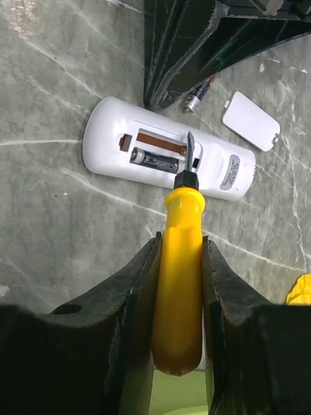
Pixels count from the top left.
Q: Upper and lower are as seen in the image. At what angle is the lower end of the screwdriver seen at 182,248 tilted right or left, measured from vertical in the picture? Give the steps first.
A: Ends: lower 174,375; upper 189,132
Result: 3° left
